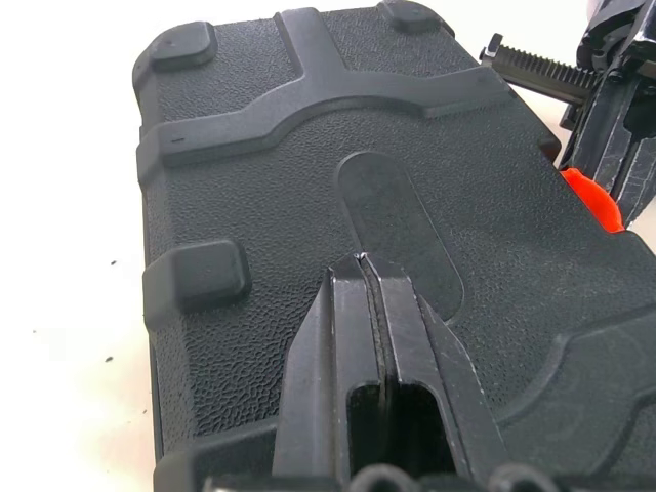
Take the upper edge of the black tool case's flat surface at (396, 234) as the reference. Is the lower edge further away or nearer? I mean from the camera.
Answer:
nearer
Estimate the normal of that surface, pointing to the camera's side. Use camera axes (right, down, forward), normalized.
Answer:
(0.05, -0.50, -0.87)
